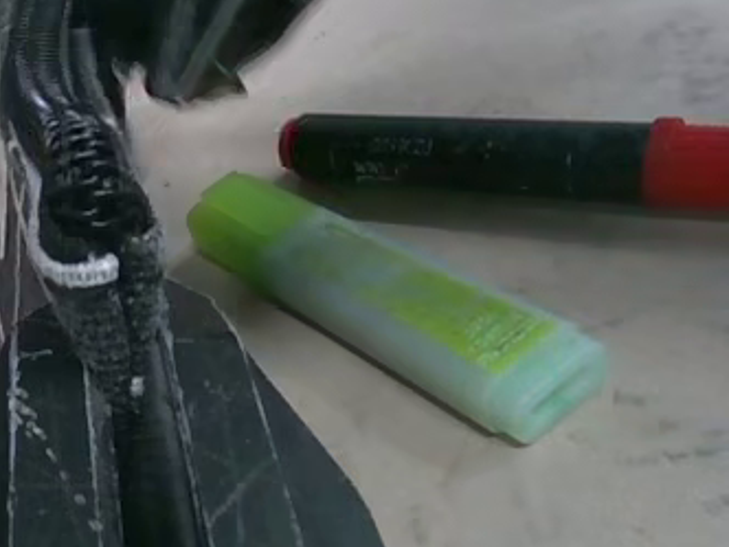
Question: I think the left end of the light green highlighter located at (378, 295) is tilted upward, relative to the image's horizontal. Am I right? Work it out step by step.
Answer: Ends: left (200, 194); right (582, 412)
Result: yes

